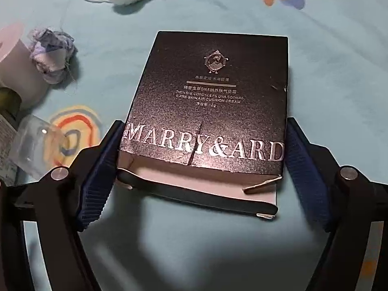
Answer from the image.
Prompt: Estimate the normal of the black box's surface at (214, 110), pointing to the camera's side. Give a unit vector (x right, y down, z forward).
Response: [-0.17, -0.31, -0.94]

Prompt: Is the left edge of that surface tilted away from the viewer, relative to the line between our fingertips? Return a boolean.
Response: True

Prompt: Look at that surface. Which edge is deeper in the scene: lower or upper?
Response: Upper

